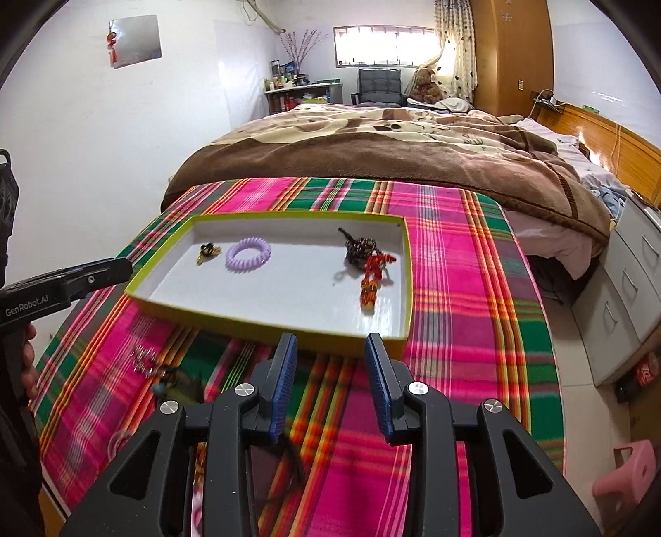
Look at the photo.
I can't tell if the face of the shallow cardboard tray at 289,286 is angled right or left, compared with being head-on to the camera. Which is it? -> Left.
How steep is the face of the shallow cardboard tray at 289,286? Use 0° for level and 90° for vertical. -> 0°.
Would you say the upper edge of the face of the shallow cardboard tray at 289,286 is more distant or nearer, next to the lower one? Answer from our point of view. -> More distant.
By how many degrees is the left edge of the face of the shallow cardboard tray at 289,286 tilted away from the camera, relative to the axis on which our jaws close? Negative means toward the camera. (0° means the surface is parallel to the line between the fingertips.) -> 5
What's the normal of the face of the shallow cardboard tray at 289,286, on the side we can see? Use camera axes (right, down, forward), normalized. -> x=-0.09, y=-0.73, z=-0.68
